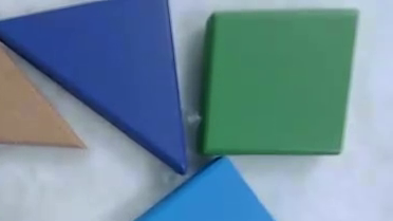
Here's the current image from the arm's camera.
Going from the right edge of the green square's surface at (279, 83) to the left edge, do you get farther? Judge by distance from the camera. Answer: no
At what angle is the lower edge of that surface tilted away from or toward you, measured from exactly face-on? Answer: toward by 8 degrees
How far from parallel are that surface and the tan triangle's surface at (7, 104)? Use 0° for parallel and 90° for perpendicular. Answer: 3 degrees
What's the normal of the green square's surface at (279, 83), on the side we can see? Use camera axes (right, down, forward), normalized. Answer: [0.17, -0.09, -0.98]
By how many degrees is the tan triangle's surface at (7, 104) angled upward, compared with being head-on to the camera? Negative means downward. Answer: 4
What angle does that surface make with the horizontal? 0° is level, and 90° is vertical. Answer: 1 degree
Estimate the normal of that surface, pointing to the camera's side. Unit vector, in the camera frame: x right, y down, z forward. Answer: [0.20, -0.06, -0.98]
